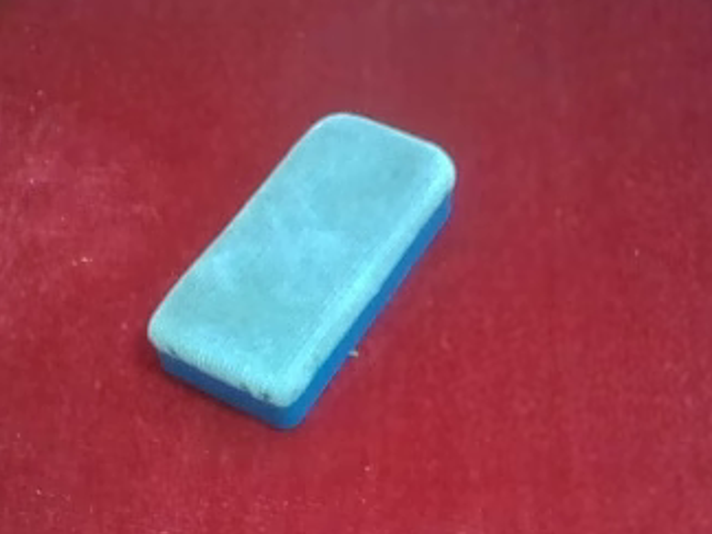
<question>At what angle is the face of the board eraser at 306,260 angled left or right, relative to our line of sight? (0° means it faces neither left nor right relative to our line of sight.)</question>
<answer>3° left</answer>
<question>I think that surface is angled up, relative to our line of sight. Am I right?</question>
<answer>Yes</answer>
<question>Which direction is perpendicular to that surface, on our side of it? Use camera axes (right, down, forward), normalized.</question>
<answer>x=-0.02, y=-0.64, z=-0.77</answer>
